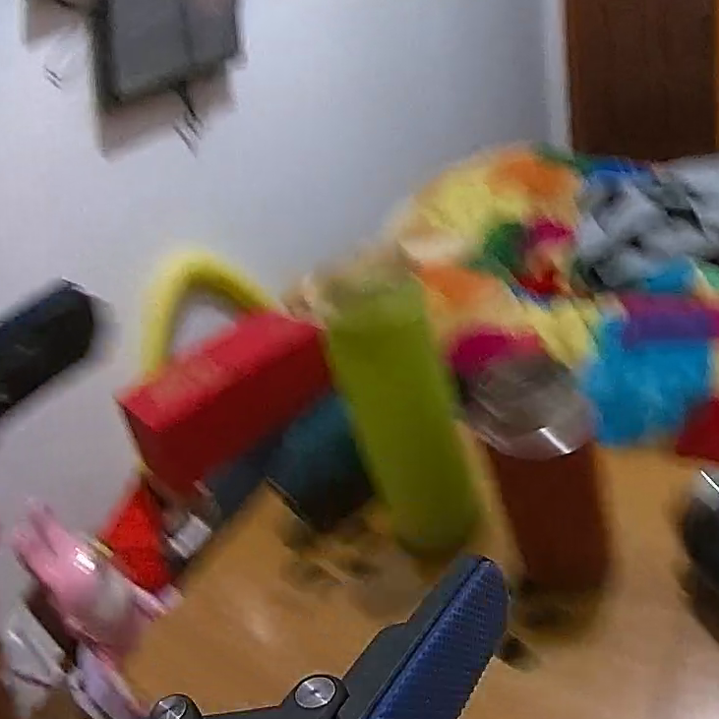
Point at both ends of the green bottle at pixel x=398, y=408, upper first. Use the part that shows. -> x=364, y=259 and x=446, y=552
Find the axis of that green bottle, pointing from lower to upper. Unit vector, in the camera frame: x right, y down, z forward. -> x=-0.26, y=-0.89, z=-0.37
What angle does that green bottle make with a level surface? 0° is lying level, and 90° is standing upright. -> 87 degrees
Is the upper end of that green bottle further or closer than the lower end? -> closer
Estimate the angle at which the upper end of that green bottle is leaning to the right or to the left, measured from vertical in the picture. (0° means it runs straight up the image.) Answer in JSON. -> {"direction": "left", "degrees": 16}
